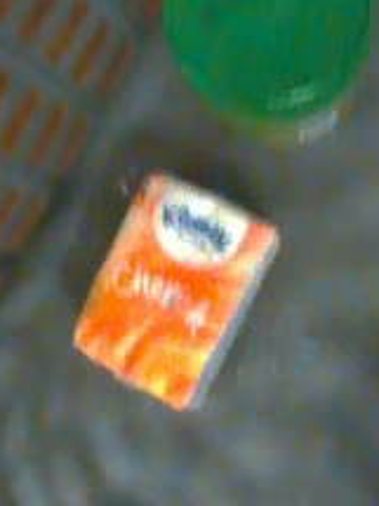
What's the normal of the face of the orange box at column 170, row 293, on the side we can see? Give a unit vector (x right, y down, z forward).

(-0.21, -0.04, -0.98)

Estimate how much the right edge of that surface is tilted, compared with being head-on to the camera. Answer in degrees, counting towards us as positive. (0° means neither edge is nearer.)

14

